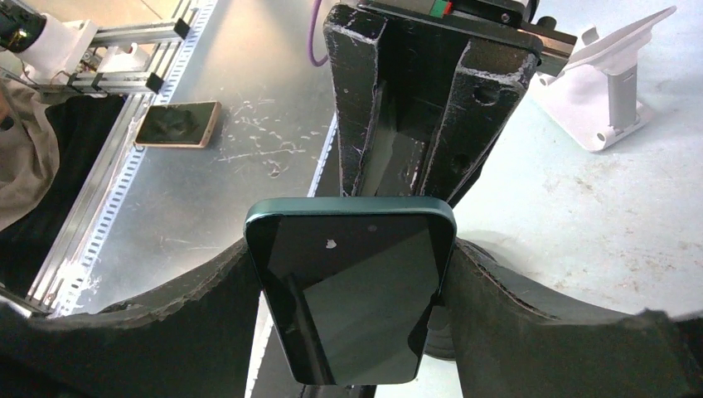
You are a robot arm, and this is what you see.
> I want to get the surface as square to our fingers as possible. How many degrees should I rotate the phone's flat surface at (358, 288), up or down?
turn it down by 14°
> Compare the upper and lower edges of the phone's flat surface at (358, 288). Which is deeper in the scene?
lower
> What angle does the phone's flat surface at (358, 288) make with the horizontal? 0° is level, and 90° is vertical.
61°
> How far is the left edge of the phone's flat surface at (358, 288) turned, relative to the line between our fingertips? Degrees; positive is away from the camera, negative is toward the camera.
-1
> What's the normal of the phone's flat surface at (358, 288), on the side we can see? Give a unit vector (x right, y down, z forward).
(0.00, 0.60, -0.80)
